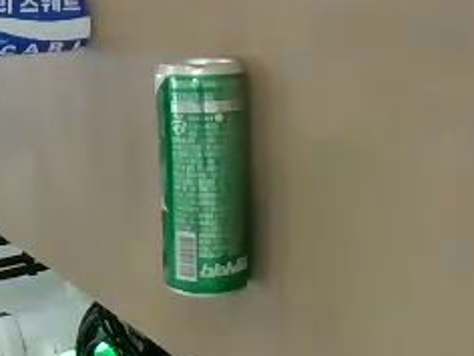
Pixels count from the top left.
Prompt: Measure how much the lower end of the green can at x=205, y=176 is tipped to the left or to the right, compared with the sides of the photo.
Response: 0 degrees

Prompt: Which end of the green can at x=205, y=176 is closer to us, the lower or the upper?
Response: the upper end

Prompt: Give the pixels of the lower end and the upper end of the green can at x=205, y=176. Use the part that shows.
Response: x=203, y=294 and x=204, y=59

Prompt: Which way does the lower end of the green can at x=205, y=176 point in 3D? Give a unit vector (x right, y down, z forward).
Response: [-0.03, 0.98, 0.18]

